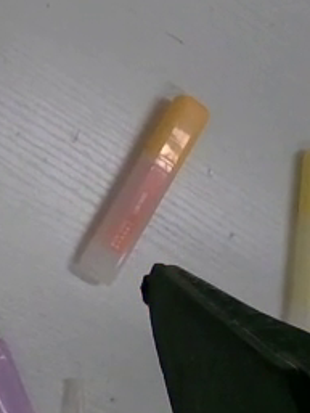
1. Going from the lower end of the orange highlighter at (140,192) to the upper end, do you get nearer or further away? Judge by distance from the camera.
Further away
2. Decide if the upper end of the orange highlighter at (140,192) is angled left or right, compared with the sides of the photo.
Right
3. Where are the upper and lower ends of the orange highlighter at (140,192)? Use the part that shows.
(196,99) and (86,280)
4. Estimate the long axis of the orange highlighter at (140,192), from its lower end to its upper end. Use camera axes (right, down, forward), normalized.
(0.50, -0.84, 0.20)
